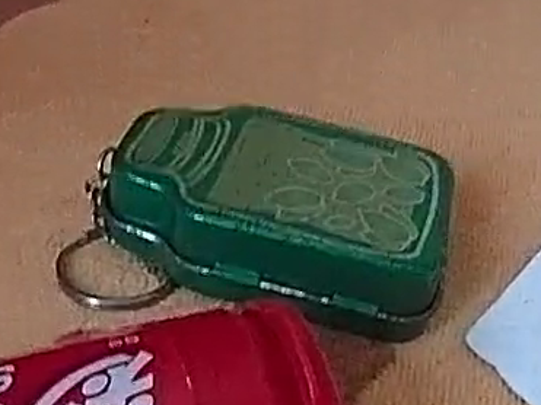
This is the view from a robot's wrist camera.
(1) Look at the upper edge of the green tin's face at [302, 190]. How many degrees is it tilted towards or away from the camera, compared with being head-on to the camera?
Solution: away by 53°
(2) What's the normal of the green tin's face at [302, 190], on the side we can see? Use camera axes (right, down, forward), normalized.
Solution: [0.13, -0.78, -0.62]
